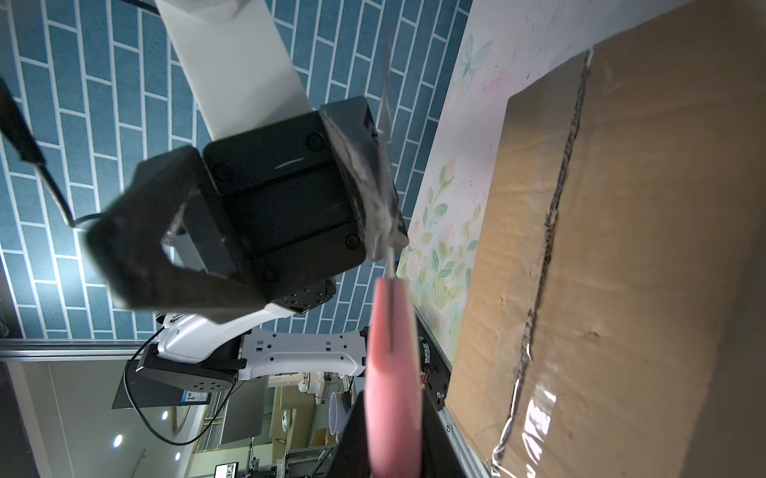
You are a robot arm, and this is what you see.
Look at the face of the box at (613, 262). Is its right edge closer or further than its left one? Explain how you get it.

Normal (right, down, forward): [-0.92, -0.14, -0.35]
Result: Closer.

